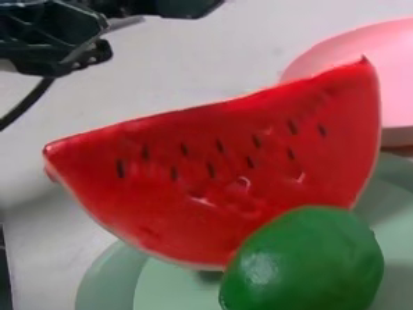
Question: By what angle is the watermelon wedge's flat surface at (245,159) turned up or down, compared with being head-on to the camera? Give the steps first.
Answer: Normal (right, down, forward): x=0.06, y=-0.05, z=-1.00
Result: Up by 3 deg

